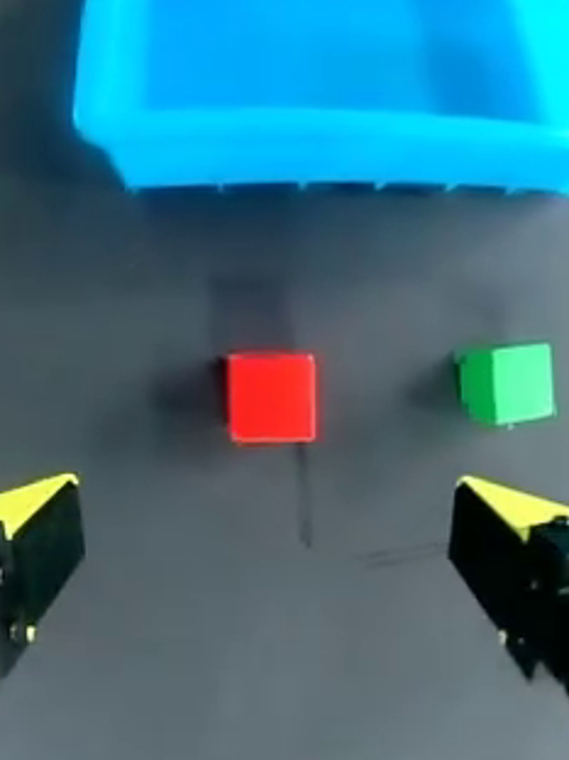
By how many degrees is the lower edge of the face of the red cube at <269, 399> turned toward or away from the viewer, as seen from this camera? away by 7 degrees
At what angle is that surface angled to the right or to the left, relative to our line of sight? right by 6 degrees
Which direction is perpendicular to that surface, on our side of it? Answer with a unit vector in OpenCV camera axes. x=0.13, y=0.08, z=-0.99
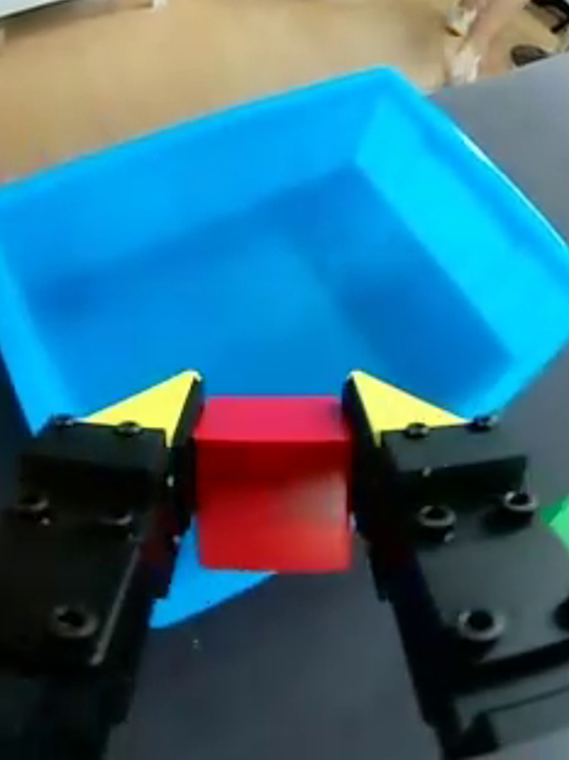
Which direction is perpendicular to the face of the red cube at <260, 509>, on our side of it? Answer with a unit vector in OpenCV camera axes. x=0.05, y=-0.08, z=-1.00
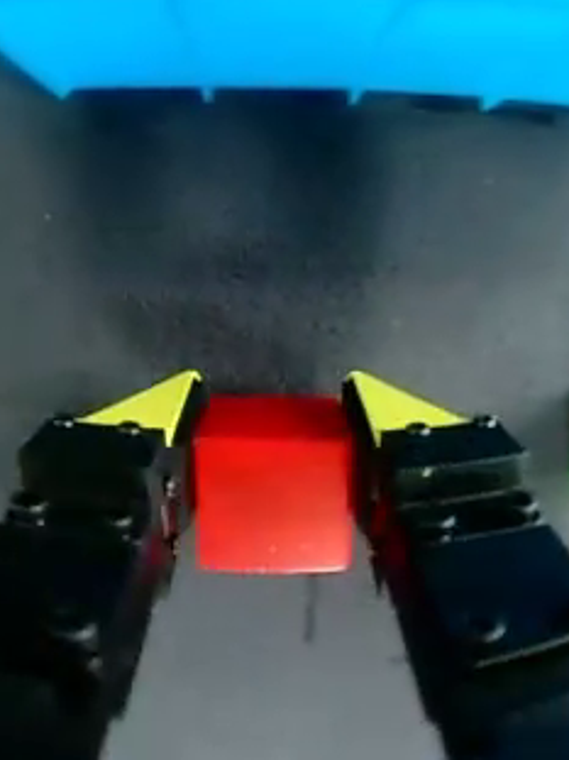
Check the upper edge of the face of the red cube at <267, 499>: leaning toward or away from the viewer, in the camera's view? toward
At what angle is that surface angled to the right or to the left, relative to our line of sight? right by 1 degree
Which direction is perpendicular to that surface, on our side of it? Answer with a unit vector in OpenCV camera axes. x=0.04, y=0.19, z=-0.98
